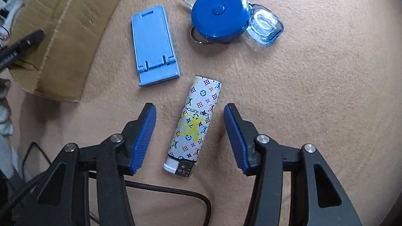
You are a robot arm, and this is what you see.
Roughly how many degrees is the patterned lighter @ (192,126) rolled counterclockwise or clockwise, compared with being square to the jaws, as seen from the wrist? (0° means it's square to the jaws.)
20 deg CW
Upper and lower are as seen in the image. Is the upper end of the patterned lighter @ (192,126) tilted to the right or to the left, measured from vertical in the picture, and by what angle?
19 deg right
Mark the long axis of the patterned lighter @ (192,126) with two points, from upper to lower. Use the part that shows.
(208,78) and (175,174)
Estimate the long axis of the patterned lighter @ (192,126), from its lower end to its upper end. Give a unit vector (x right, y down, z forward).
(0.30, -0.95, -0.05)
